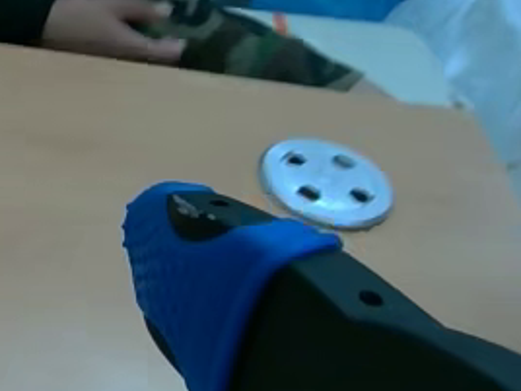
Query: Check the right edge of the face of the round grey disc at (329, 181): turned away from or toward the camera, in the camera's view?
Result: Away from the camera.
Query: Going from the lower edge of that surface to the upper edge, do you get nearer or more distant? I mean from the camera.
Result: More distant.
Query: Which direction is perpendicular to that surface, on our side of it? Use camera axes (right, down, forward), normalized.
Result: x=0.29, y=-0.66, z=-0.69
